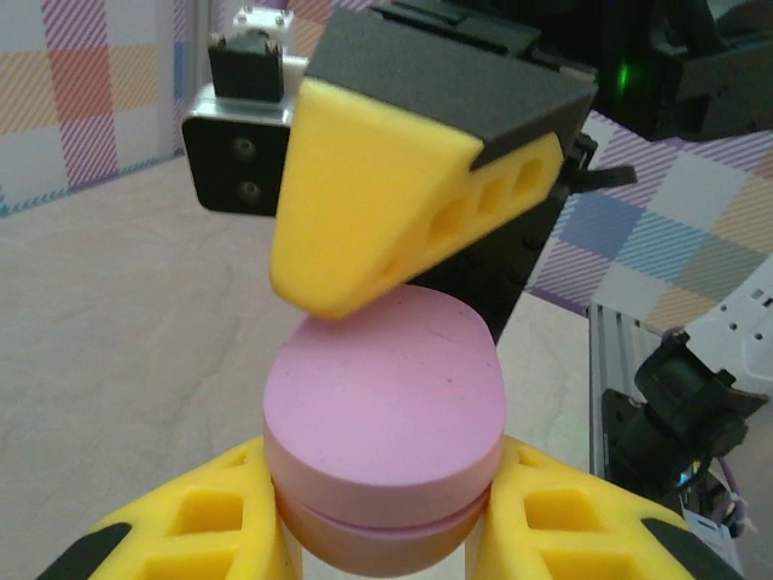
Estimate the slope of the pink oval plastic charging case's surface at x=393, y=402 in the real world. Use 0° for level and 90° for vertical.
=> 14 degrees
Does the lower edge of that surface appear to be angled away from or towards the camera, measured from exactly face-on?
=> towards
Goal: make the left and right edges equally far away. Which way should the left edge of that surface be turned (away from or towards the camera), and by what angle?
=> turn it away from the camera by 2 degrees
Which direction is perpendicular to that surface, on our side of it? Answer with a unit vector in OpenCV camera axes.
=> [0.02, -0.83, -0.55]
